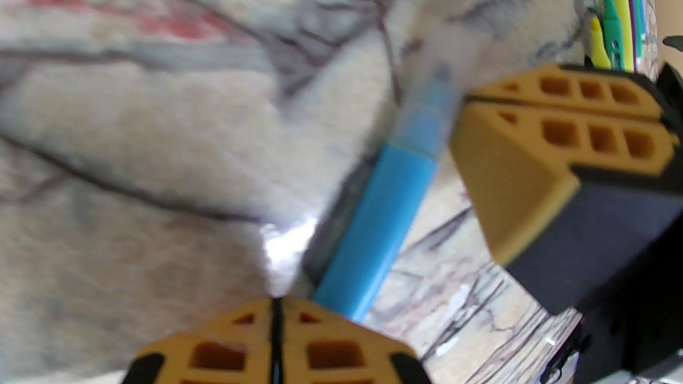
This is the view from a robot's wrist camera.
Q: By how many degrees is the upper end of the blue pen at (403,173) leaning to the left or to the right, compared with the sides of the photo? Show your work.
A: Ends: upper (457,28); lower (334,311)
Result: right by 23 deg
